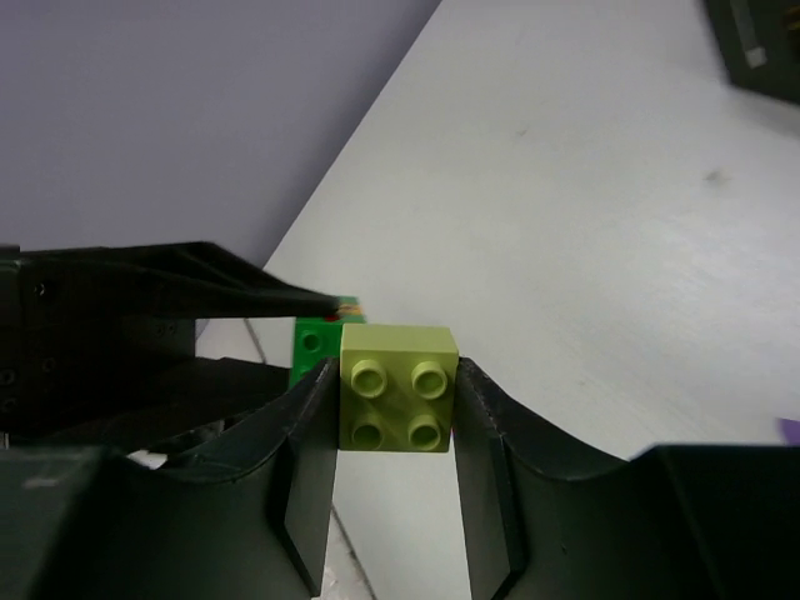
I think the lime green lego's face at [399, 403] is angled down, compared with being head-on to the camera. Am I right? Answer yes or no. yes
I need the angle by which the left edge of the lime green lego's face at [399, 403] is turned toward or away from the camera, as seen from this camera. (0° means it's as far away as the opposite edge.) 0°
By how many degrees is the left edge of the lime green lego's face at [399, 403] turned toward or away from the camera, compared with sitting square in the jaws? 1° toward
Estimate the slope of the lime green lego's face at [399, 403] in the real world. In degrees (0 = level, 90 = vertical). 53°
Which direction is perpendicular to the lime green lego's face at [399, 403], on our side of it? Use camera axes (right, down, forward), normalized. x=0.01, y=0.19, z=-0.98
